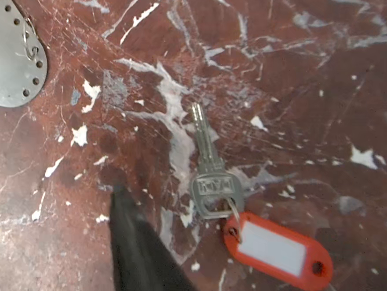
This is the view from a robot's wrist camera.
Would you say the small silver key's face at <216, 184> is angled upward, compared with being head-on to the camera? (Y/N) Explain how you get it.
Normal (right, down, forward): x=0.30, y=0.14, z=-0.94
Result: N
